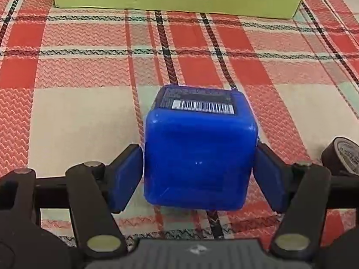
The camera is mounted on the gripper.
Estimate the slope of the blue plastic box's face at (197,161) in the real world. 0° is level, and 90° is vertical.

61°

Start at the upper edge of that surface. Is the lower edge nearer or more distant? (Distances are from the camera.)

more distant

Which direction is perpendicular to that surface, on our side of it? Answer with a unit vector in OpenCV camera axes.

[-0.06, 0.43, -0.90]

